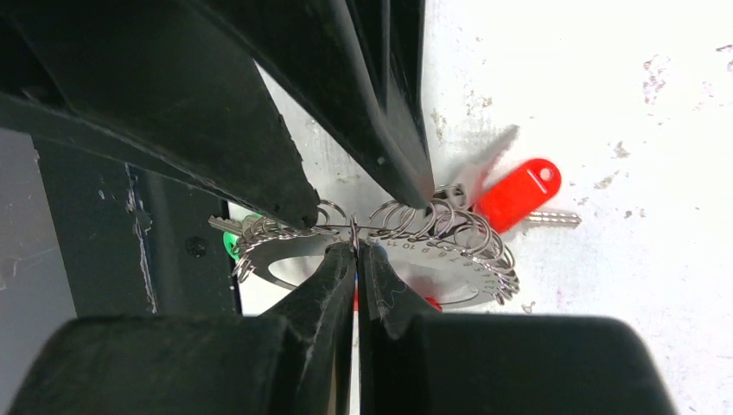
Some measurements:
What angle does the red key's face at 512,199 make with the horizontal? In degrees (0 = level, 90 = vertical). 5°
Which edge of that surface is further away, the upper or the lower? lower
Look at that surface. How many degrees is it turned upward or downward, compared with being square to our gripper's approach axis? 40° up
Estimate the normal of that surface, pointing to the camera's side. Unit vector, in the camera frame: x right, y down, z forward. (-0.17, 0.17, -0.97)
